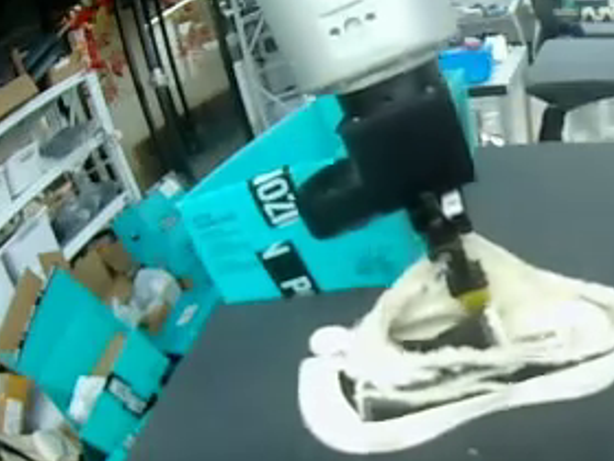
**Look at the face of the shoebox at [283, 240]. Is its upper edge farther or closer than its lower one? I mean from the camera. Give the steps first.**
Normal (right, down, forward): x=-0.39, y=0.51, z=-0.77
Result: closer

